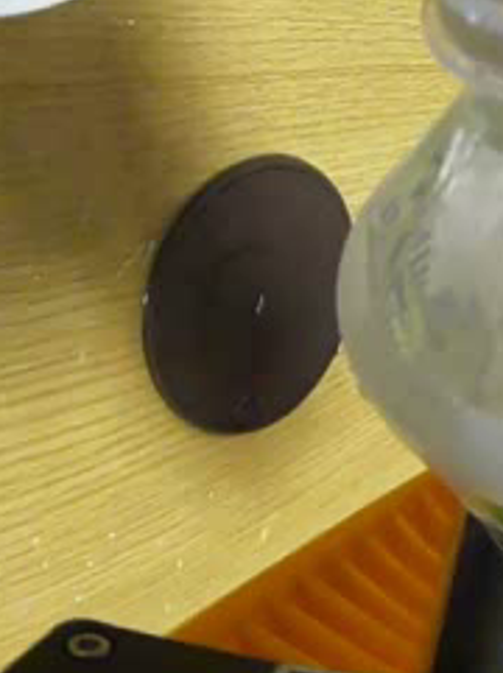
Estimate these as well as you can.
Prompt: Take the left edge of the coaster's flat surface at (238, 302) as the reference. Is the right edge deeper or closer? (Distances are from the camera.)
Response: Deeper

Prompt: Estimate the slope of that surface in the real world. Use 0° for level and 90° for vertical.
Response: 2 degrees

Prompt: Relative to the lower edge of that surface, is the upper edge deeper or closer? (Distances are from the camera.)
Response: Closer

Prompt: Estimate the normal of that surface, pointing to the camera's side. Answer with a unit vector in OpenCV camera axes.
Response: (0.74, 0.22, -0.63)

